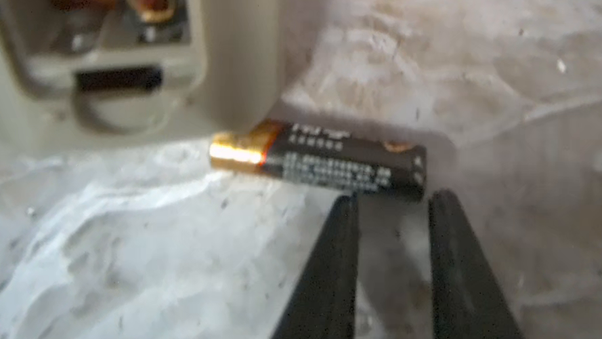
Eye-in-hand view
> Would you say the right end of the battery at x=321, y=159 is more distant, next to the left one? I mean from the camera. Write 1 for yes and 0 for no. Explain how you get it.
Ends: right x=426, y=175; left x=211, y=141
Axis, left to right (right, down, forward): x=0.97, y=0.17, z=-0.19
Result: 0
